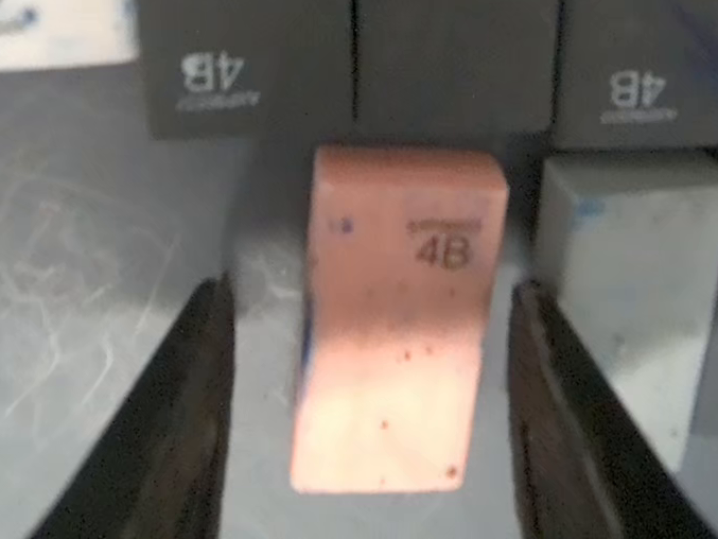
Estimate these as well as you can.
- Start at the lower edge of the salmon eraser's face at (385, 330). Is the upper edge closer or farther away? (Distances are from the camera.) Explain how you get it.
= Normal (right, down, forward): [0.05, 0.60, -0.80]
Result: closer
